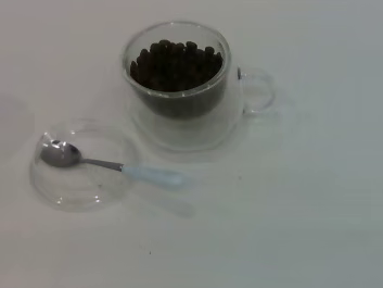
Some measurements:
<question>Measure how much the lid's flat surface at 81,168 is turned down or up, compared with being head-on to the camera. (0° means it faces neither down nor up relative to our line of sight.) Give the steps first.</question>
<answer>Normal (right, down, forward): x=-0.10, y=-0.64, z=-0.76
Result: up by 38°</answer>
